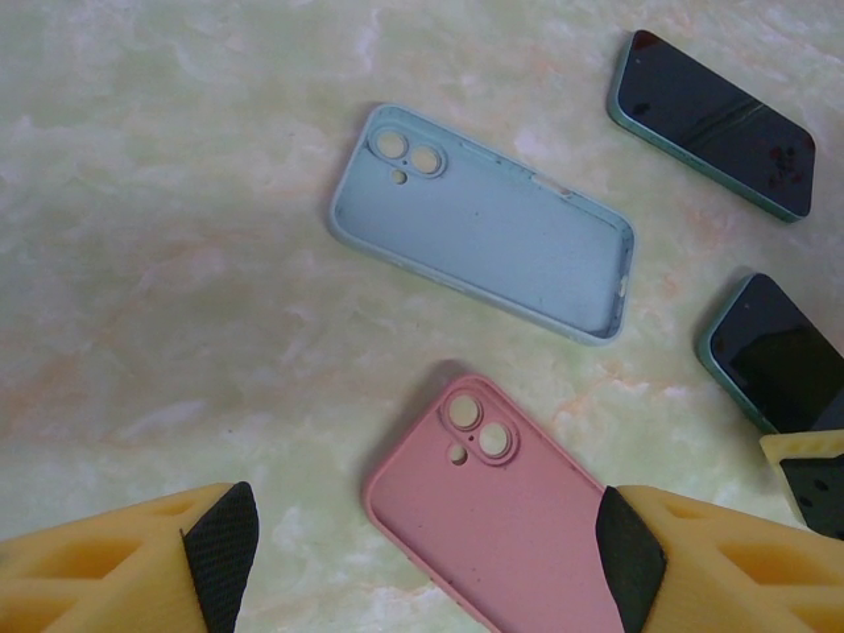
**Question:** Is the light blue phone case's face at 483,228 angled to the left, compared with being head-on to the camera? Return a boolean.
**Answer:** False

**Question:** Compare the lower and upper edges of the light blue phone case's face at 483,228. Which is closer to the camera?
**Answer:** Lower

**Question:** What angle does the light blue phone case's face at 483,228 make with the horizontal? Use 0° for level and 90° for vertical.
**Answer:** 1°

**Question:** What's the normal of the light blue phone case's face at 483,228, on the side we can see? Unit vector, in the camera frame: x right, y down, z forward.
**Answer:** (0.29, -0.26, -0.92)

